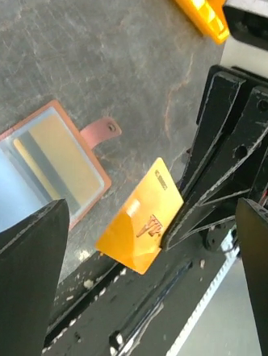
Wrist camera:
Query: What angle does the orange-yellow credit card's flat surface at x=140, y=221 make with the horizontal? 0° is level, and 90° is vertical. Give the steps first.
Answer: Normal (right, down, forward): (0.75, 0.36, -0.55)
Up: (0.72, -0.16, -0.68)
Result: 32°
